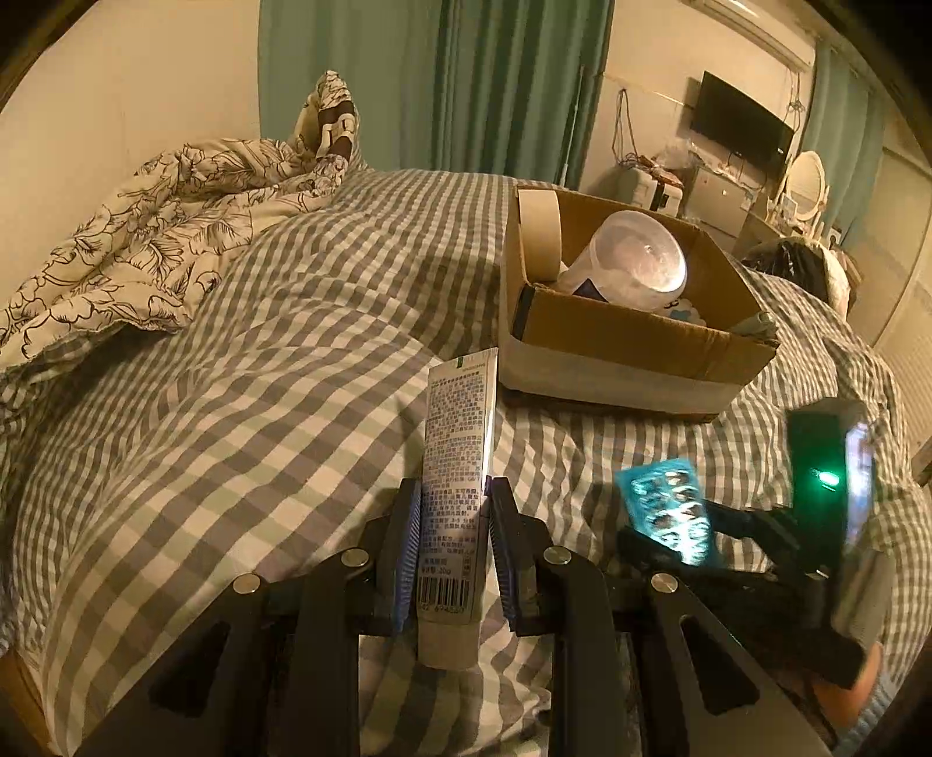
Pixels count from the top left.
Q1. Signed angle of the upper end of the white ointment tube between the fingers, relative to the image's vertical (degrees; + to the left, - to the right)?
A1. -4

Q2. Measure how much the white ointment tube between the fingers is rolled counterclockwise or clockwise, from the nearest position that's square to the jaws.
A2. 5° clockwise

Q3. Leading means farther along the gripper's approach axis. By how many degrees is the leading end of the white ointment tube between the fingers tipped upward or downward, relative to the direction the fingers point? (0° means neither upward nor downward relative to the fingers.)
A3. 52° upward

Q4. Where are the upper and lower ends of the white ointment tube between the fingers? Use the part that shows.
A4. (463,346) and (442,670)

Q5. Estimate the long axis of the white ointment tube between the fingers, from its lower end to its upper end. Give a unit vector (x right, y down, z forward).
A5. (0.05, -0.90, 0.44)

